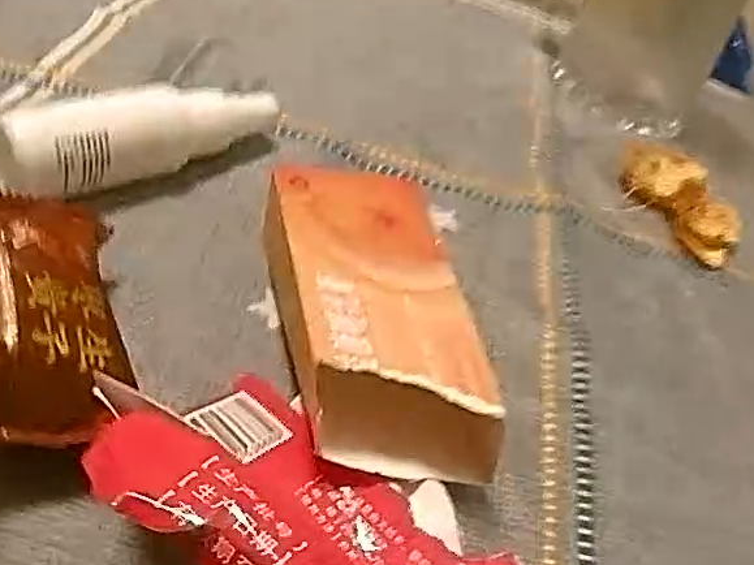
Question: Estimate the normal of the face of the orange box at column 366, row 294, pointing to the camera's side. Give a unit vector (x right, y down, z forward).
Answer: [0.30, -0.81, -0.51]

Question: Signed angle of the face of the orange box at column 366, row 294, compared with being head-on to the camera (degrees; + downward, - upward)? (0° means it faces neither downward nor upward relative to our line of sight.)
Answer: -57

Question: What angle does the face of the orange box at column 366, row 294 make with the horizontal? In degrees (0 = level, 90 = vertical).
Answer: 8°

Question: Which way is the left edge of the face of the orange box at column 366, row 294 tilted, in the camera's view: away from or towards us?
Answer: towards

